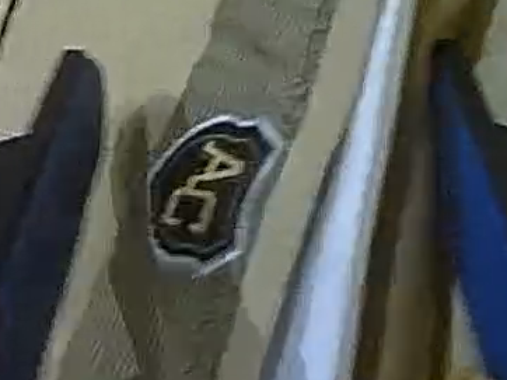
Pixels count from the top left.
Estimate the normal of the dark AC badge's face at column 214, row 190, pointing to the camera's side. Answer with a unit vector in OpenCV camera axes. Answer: x=-0.62, y=-0.33, z=-0.71
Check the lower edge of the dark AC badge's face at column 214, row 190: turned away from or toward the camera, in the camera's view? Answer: toward
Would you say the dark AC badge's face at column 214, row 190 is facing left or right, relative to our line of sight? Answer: left
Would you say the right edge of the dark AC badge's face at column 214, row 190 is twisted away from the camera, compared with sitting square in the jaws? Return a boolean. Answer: false
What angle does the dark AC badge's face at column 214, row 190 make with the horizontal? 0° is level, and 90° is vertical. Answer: 4 degrees
